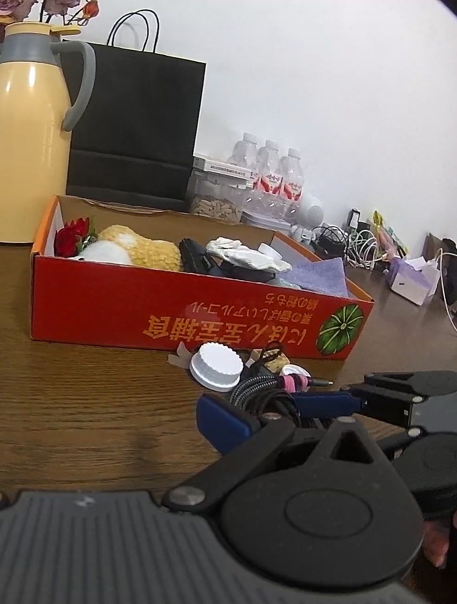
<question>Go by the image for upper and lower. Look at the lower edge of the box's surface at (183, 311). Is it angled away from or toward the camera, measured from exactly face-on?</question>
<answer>Away.</answer>
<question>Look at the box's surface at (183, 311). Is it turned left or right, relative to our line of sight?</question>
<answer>Right.</answer>
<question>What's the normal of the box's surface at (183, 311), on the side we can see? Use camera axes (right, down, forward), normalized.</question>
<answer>(0.35, 0.51, -0.79)</answer>
